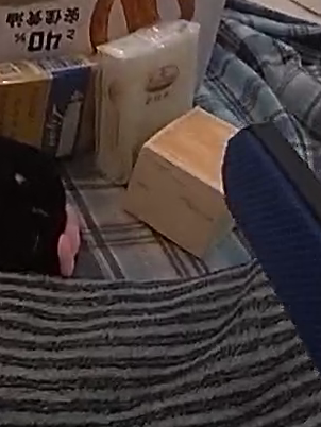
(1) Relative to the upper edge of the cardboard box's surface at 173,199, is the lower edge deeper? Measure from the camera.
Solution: Yep
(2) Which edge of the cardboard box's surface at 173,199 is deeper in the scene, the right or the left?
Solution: The left edge
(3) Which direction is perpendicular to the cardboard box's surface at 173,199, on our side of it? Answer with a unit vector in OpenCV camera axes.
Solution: (-0.55, 0.44, -0.71)
